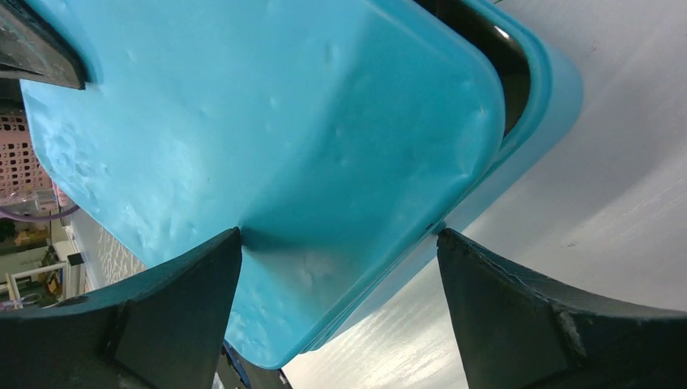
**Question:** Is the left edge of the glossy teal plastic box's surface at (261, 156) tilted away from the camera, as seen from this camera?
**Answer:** yes

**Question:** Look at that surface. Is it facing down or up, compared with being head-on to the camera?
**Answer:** down

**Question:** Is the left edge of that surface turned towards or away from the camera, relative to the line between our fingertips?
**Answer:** away from the camera

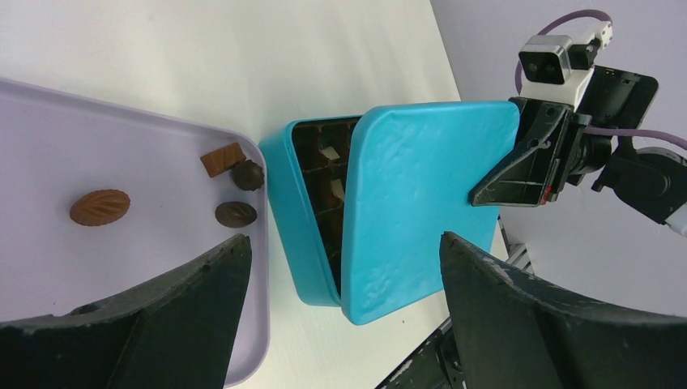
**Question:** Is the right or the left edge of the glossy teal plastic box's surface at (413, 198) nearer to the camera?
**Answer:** the left edge

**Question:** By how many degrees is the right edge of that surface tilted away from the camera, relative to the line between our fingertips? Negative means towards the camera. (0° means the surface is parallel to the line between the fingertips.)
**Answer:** 34

